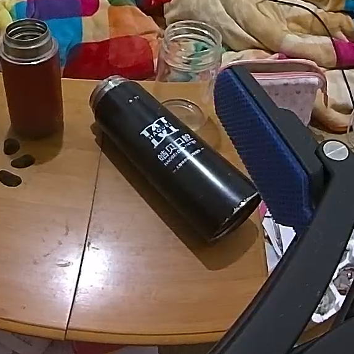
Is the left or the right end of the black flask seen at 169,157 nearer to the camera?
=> the right end
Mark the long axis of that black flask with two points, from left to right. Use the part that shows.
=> 97,86 and 241,224
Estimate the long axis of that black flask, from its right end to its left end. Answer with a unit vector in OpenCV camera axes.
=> [-0.65, -0.66, 0.38]
